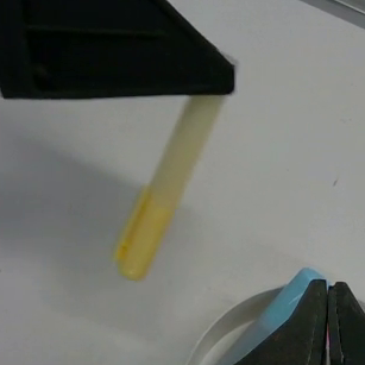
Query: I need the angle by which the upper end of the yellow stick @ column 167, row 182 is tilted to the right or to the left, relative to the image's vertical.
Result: 25 deg right.
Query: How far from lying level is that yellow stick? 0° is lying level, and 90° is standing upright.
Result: 37 deg.
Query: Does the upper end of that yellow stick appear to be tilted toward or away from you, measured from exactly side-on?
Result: Toward.
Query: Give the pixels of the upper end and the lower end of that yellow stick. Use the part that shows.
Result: column 210, row 90 and column 124, row 276
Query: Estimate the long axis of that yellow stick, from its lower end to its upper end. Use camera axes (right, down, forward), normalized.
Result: (0.41, -0.89, -0.19)
